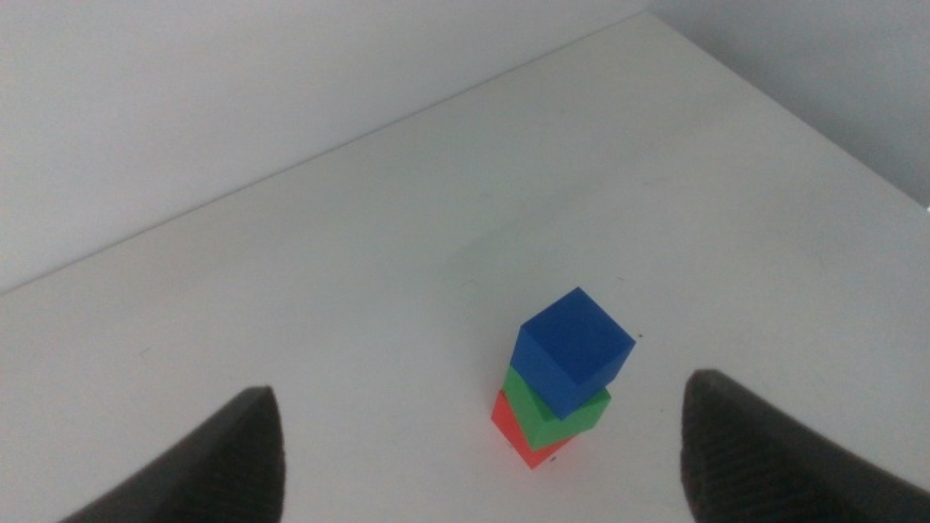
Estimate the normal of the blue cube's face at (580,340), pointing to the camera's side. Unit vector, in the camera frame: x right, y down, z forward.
x=0.00, y=-0.62, z=-0.78
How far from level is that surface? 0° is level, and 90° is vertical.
2°.
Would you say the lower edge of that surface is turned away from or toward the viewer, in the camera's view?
Toward.
